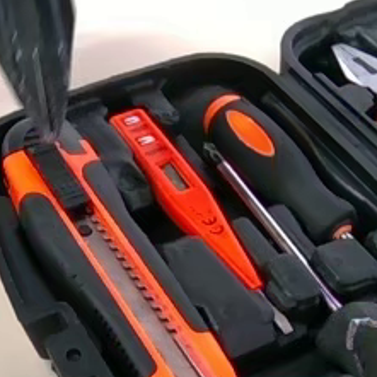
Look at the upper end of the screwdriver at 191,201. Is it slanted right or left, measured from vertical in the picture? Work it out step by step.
Ends: upper 122,109; lower 259,292
Result: Left.

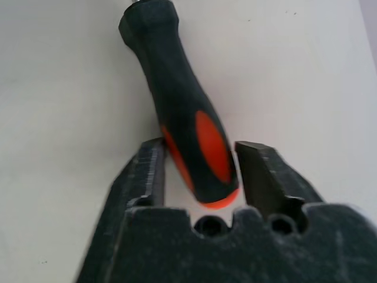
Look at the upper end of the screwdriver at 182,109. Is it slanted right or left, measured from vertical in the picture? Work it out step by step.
Ends: upper 137,0; lower 223,207
Result: Left.

